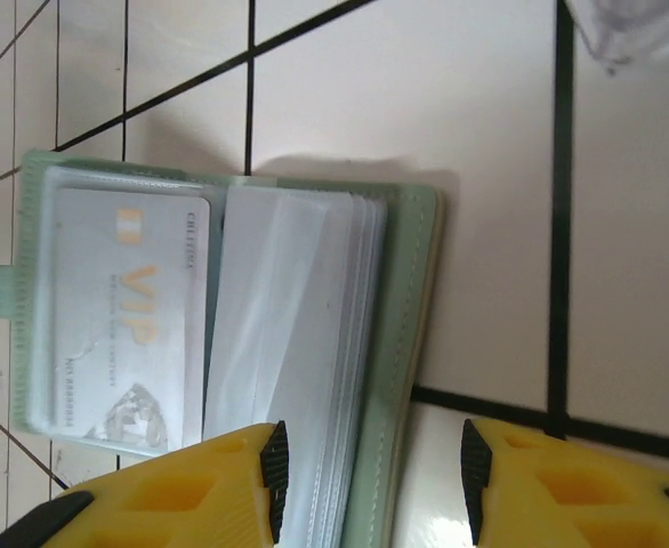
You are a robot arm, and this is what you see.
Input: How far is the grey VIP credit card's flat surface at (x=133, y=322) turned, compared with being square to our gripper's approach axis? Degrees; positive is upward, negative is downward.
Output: 19
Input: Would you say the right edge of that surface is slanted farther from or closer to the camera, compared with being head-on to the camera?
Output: Closer to the camera
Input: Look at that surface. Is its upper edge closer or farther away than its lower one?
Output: Closer
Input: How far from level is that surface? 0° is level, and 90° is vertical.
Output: 32°
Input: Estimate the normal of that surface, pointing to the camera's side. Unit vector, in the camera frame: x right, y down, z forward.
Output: (-0.22, 0.11, -0.97)
